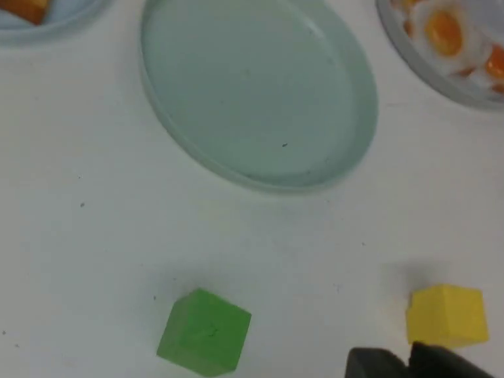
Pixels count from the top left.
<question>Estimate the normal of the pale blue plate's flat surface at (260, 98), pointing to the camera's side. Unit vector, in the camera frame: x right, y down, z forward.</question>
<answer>x=0.47, y=-0.42, z=-0.78</answer>
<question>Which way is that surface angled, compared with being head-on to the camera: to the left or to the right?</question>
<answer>Right.</answer>
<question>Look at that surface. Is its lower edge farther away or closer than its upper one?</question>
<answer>Closer.</answer>
